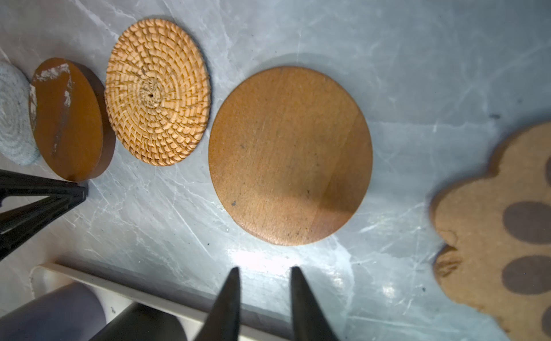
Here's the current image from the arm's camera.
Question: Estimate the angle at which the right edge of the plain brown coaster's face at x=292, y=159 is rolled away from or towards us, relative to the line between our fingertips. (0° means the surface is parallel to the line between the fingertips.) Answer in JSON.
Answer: {"direction": "towards", "degrees": 17}

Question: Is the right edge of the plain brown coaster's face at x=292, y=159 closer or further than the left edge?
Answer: closer

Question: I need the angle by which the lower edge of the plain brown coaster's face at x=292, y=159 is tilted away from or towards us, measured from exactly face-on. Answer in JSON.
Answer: {"direction": "away", "degrees": 8}

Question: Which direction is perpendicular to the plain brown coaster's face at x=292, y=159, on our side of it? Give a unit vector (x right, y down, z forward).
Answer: [-0.27, 0.18, -0.95]

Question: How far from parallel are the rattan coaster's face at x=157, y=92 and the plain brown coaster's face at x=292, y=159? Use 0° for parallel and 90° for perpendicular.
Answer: 2 deg

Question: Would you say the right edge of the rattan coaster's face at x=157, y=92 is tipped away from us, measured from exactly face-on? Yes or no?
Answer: no

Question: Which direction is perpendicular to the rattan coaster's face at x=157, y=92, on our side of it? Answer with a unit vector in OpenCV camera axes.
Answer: [-0.27, 0.16, -0.95]

